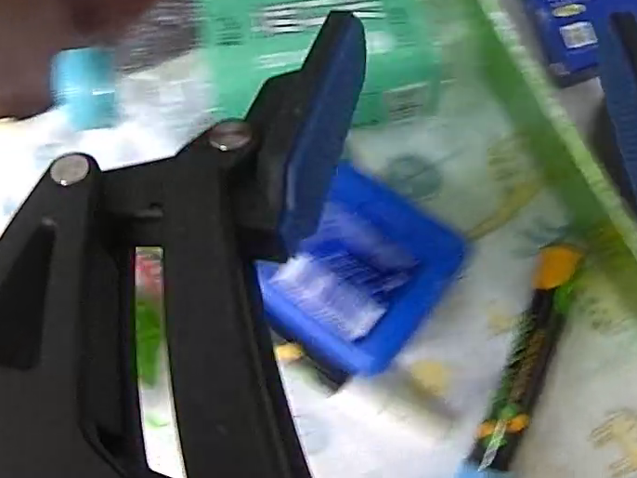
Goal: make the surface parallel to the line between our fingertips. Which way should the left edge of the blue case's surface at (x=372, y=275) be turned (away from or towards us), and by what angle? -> Turn it 3° away from us.
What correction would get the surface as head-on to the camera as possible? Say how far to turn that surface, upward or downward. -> 0°.
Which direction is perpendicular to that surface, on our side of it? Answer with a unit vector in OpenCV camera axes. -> [-0.21, -0.07, -0.98]
